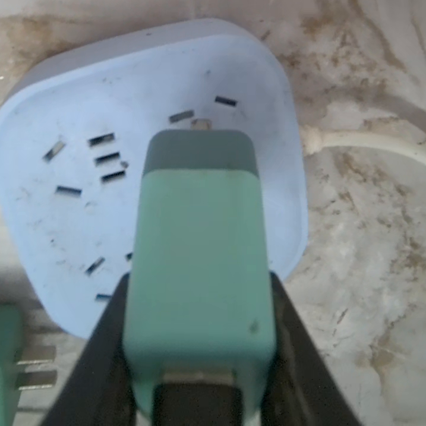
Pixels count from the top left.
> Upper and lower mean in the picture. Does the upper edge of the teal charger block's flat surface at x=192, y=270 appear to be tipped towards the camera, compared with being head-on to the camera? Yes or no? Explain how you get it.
Normal (right, down, forward): x=0.06, y=-0.40, z=-0.92
Result: No
